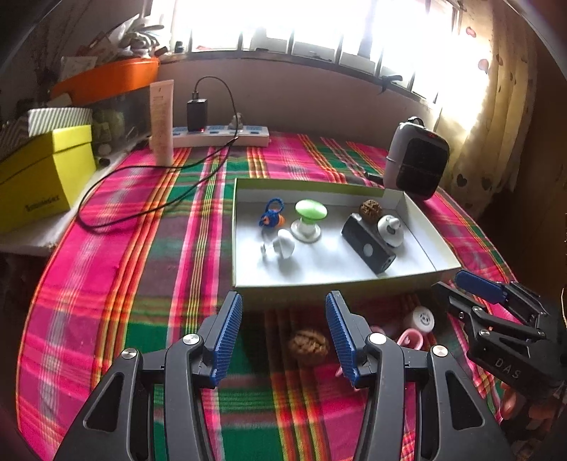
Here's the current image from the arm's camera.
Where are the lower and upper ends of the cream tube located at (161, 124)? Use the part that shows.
(165, 167) and (161, 81)
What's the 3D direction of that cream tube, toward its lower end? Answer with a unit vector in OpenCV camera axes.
(-0.11, 0.81, 0.58)
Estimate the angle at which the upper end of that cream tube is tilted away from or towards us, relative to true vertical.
away from us by 6°
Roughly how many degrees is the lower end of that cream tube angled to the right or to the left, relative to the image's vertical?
to the right by 2°
